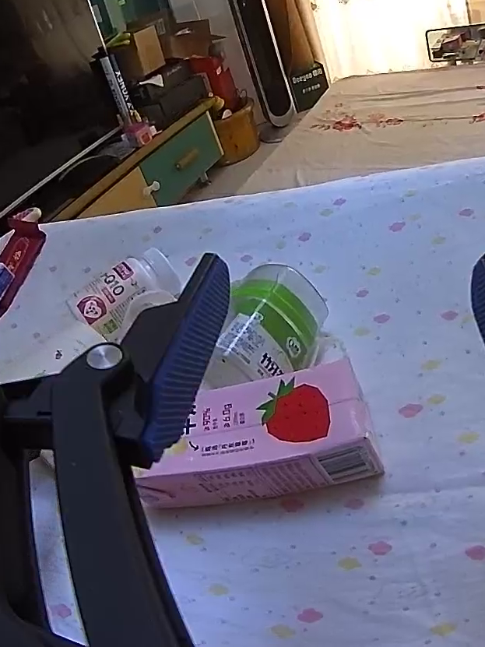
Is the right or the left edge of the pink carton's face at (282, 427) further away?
Left
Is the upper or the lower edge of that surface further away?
Upper
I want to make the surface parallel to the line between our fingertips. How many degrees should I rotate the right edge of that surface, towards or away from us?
Turn it away from us by 16 degrees
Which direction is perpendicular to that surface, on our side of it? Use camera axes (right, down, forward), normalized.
[-0.40, -0.64, -0.66]
